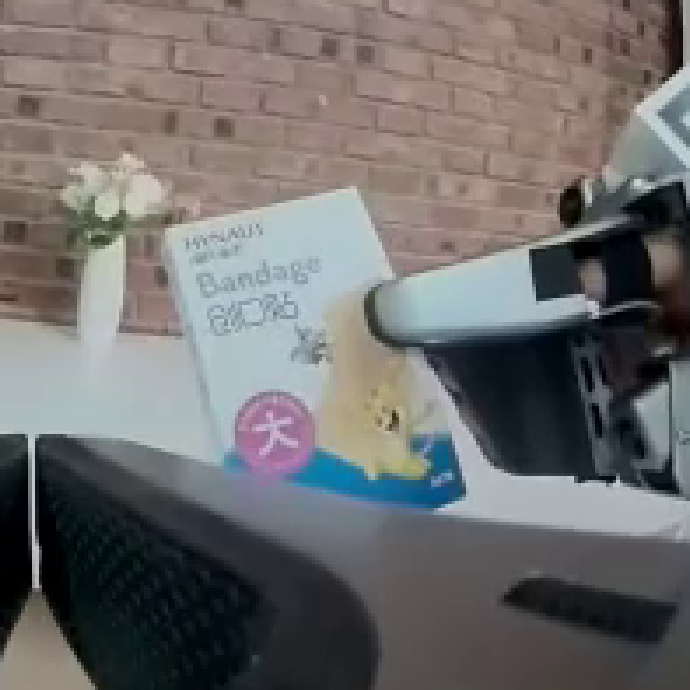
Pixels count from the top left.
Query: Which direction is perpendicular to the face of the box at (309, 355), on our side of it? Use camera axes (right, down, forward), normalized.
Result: (0.38, -0.18, -0.91)
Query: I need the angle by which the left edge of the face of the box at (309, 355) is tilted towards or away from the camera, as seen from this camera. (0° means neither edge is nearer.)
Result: 19 deg towards the camera
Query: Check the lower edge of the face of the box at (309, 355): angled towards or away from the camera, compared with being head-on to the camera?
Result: towards the camera
